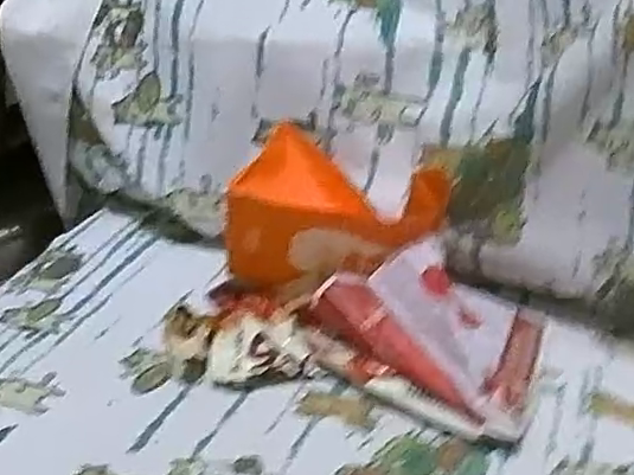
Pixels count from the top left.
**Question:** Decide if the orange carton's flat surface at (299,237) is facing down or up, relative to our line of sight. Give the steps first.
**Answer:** Normal (right, down, forward): (-0.18, 0.79, -0.59)
Result: down

